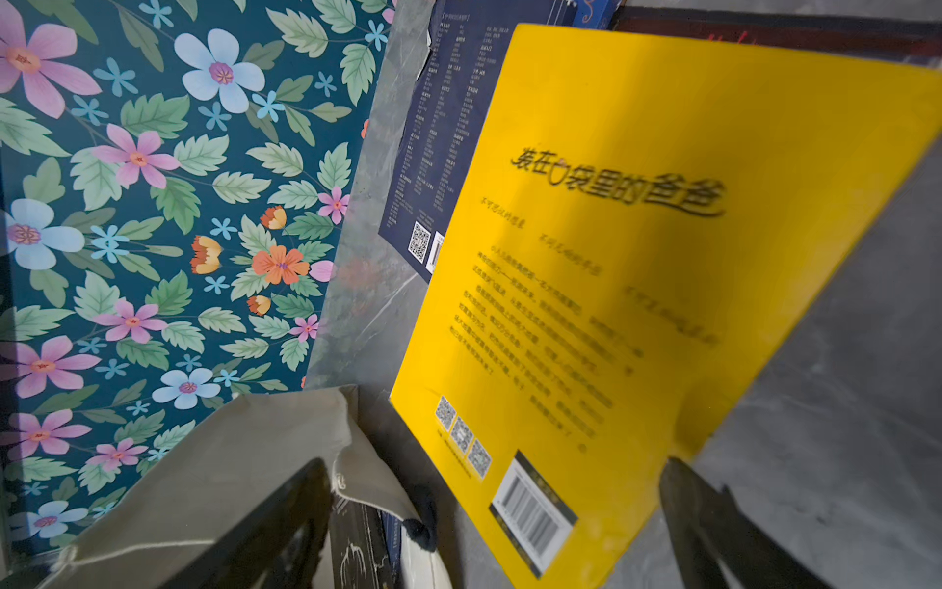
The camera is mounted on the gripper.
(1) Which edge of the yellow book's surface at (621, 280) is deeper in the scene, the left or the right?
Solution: left
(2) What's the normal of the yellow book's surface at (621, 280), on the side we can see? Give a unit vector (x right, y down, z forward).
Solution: [-0.68, -0.03, -0.73]
